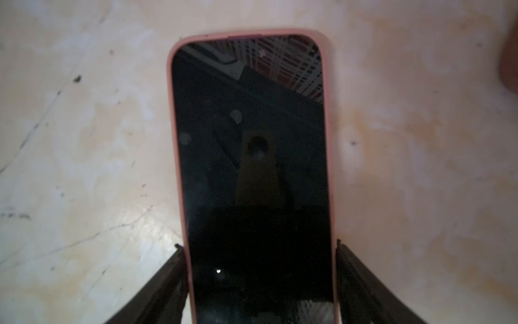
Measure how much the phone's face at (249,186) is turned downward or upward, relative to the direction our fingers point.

25 degrees up

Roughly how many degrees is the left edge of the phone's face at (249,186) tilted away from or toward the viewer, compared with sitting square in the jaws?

0 degrees

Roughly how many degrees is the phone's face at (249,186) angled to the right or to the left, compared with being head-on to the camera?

3 degrees left

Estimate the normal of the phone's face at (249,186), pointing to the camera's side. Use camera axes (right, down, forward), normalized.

[-0.01, 0.04, -1.00]

